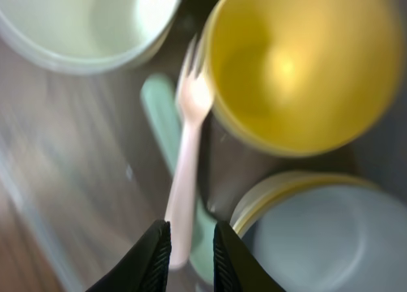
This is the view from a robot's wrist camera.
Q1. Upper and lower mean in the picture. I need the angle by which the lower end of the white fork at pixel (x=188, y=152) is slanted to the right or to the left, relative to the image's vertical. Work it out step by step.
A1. Ends: lower (x=177, y=269); upper (x=198, y=37)
Result: 5° to the left

